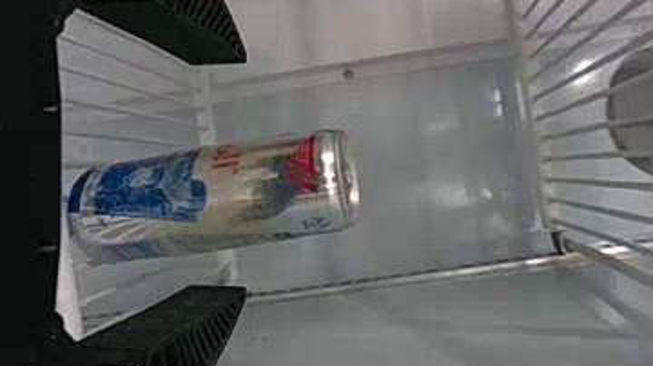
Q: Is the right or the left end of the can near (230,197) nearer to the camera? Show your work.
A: Ends: right (356,175); left (69,226)
Axis, left to right (right, down, forward): [0.97, -0.17, -0.20]
Result: the right end
